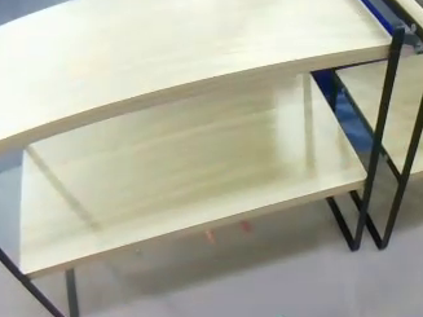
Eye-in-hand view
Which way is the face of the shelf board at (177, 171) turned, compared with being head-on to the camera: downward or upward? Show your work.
Normal (right, down, forward): [-0.13, -0.65, -0.75]
Result: up

